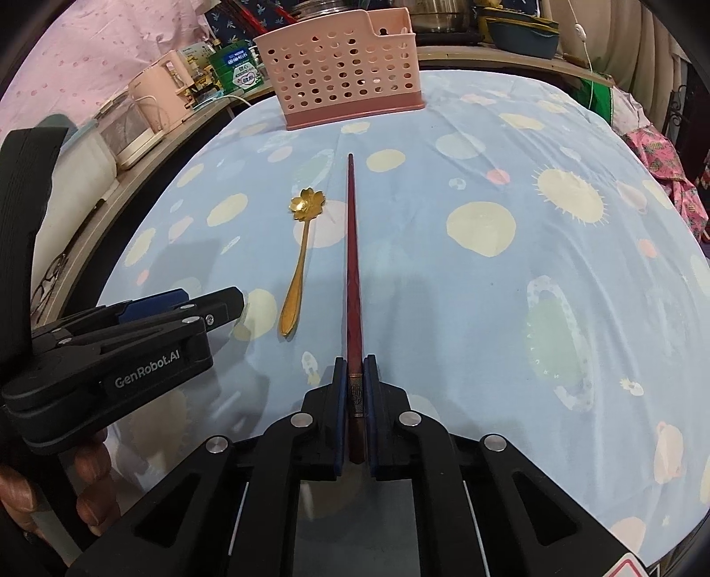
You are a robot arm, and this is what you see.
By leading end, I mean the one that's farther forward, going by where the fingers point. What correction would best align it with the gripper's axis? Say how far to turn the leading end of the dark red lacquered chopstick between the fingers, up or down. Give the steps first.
Ends: upper (350, 154); lower (357, 463)
Axis, lower to upper (right, down, forward): x=-0.02, y=-0.80, z=0.60
Fingers: x=0.00, y=-0.22, z=0.98
Result: Turn it 41 degrees down
